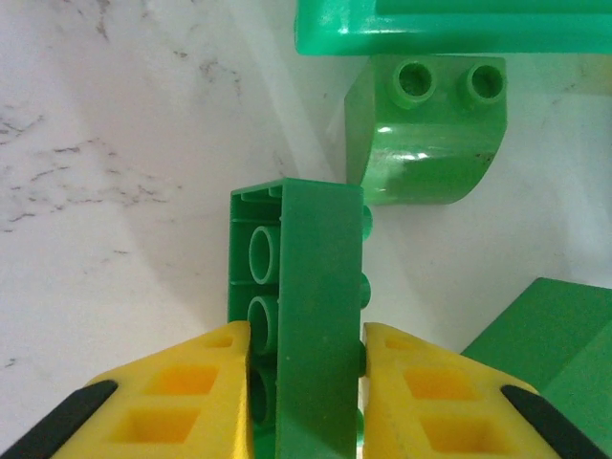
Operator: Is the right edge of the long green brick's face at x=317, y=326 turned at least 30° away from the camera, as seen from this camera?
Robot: no
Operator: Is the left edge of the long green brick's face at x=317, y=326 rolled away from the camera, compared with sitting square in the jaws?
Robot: no
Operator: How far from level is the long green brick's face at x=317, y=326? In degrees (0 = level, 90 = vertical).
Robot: 11°
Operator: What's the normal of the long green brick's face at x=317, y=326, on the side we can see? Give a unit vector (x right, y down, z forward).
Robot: (0.31, -0.01, -0.95)
